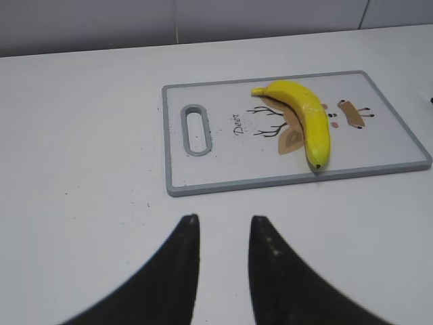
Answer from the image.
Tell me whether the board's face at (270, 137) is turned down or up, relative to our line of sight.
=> up
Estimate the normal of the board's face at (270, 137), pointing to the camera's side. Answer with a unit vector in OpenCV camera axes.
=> (0.02, -0.65, -0.76)
